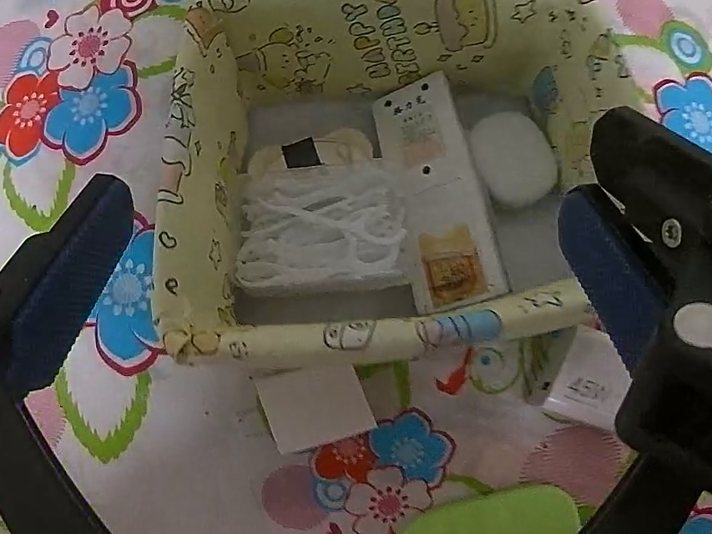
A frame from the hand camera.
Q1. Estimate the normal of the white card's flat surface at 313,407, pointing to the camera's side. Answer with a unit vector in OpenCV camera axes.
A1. [-0.01, -0.21, -0.98]

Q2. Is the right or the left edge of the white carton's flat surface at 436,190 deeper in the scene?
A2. left

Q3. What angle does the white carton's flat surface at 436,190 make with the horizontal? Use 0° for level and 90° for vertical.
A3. 32°

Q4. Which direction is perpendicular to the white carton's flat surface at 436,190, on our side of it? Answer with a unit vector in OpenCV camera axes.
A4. [-0.51, -0.07, -0.86]

